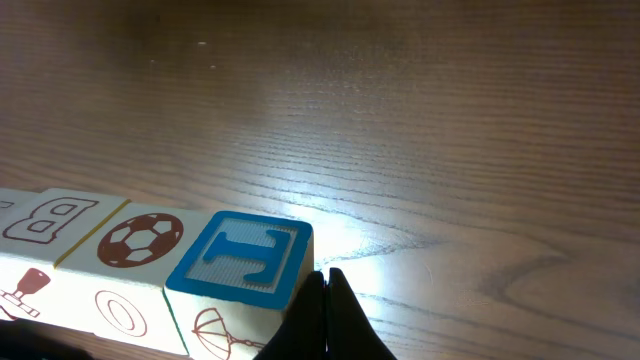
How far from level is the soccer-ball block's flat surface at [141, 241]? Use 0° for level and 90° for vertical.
73 deg
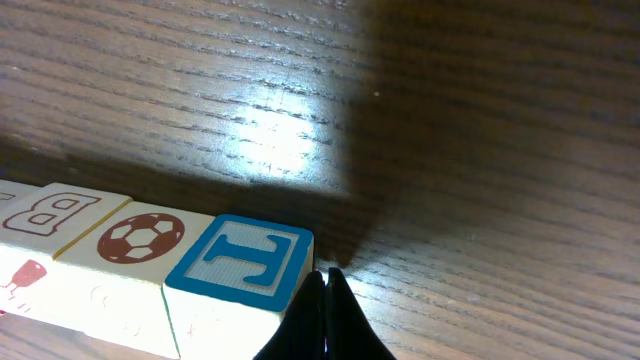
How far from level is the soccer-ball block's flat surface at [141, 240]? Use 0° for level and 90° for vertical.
84 deg
